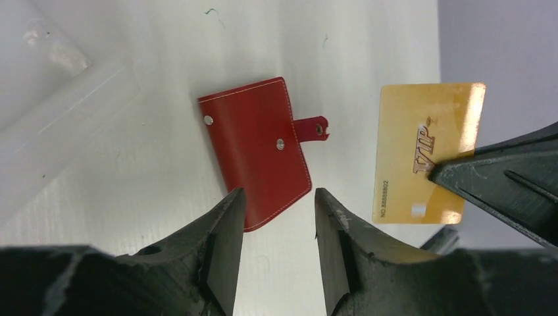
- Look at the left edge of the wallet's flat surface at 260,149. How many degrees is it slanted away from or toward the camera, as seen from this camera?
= 38 degrees toward
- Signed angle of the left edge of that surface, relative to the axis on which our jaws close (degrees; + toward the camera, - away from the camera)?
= 43
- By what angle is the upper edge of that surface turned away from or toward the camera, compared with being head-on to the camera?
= 2 degrees away
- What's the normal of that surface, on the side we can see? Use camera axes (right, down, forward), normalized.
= [0.67, 0.00, -0.74]
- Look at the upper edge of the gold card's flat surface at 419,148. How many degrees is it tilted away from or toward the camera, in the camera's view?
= 17 degrees toward
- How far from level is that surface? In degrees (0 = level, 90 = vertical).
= 53 degrees
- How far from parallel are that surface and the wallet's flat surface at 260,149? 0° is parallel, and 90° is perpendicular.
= 52 degrees
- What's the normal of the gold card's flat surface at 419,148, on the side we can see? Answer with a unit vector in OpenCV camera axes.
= [-0.13, 0.30, -0.94]
